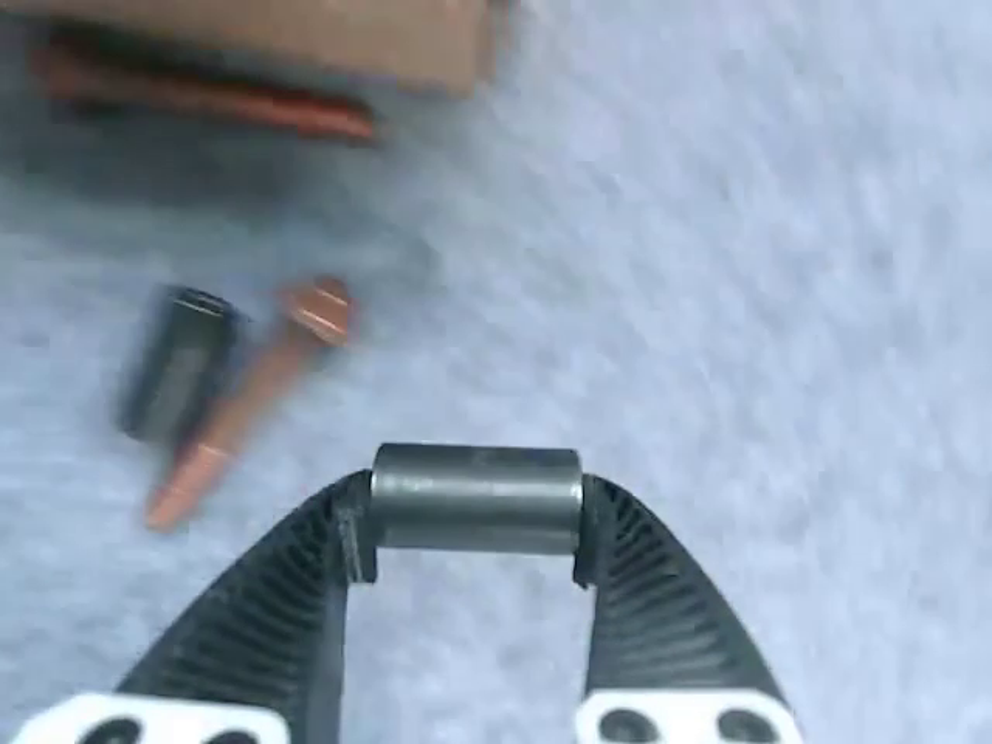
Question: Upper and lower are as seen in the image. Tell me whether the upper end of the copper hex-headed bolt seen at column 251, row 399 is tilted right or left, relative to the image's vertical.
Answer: right

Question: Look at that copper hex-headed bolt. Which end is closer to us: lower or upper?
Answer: the upper end

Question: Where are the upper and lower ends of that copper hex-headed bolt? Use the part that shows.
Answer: column 342, row 283 and column 150, row 527

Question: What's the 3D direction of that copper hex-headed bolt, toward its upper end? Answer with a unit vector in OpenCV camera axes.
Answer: x=0.64, y=-0.74, z=-0.21

